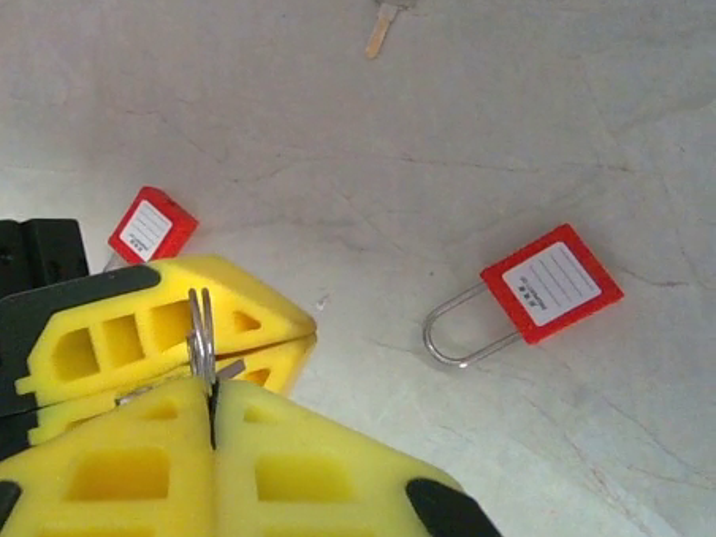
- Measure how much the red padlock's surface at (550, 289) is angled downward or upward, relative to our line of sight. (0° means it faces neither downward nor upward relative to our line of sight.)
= 2 degrees downward.
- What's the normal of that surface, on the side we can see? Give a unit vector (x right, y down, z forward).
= (-0.25, 0.01, -0.97)
